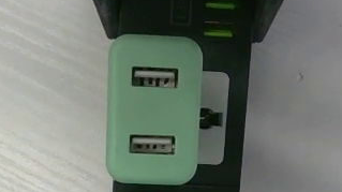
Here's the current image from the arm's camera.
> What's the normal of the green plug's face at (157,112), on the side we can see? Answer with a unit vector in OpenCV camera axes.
(0.13, -0.08, -0.99)
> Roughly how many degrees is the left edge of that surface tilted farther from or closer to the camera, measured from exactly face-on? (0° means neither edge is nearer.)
closer by 6°
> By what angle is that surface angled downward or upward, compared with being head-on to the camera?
up by 3°
